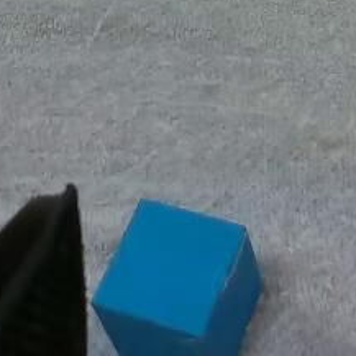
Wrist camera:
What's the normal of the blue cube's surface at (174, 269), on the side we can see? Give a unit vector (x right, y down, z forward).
x=-0.18, y=-0.58, z=-0.80
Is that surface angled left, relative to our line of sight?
yes
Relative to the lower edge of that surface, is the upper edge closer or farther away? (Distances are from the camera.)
farther away
